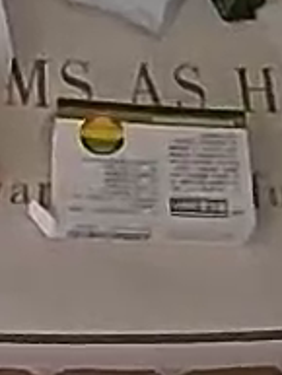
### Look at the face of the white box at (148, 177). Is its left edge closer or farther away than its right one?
Closer

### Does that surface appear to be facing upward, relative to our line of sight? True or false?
True

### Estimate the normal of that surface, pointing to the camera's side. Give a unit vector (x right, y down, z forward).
[0.18, -0.41, -0.89]

